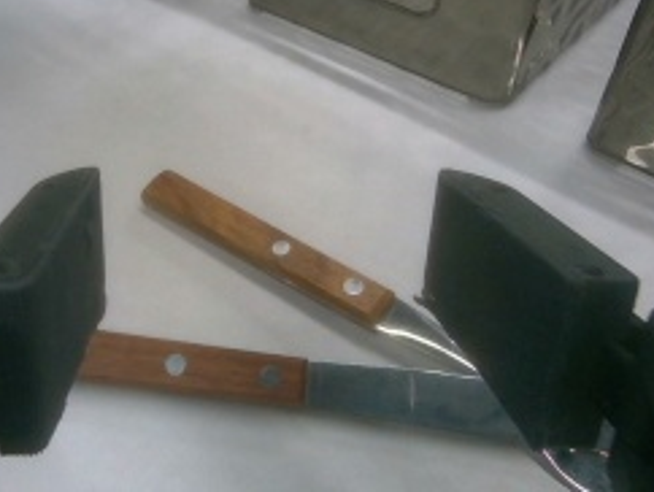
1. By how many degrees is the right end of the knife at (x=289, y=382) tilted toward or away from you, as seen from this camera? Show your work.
Ends: right (x=519, y=414); left (x=83, y=352)
Axis, left to right (right, down, forward): x=1.00, y=0.08, z=0.00
Result: 3° toward me
